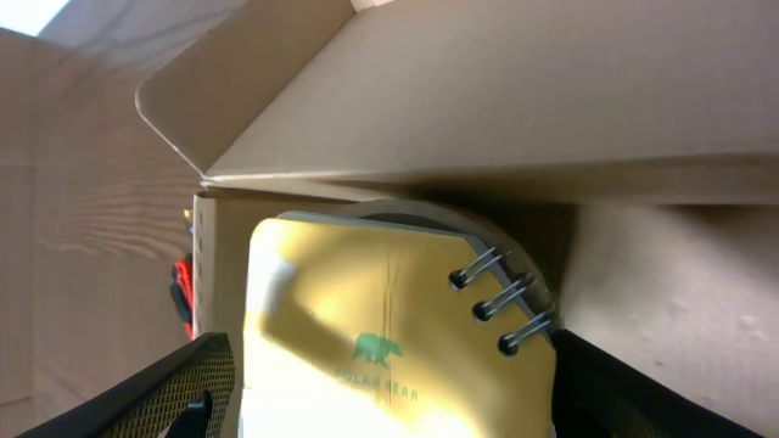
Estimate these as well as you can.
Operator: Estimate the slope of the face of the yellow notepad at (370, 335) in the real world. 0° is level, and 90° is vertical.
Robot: 13 degrees
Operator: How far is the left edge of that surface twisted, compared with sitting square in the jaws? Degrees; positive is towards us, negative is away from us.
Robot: -24
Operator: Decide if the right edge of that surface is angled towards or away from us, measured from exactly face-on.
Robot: towards us
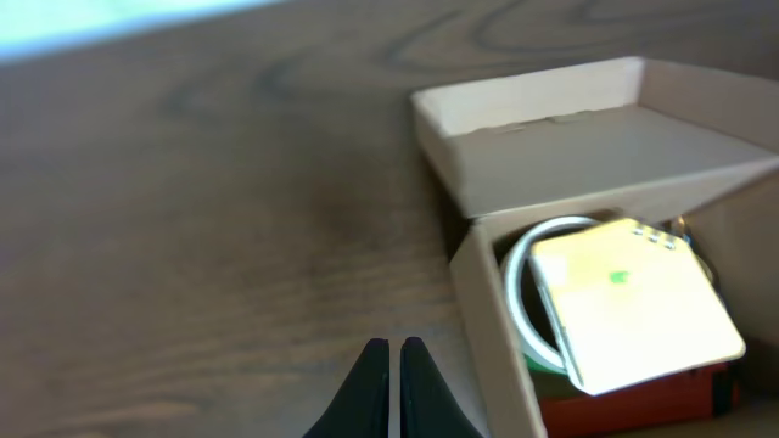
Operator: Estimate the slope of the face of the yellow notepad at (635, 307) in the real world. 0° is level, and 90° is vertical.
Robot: 9 degrees
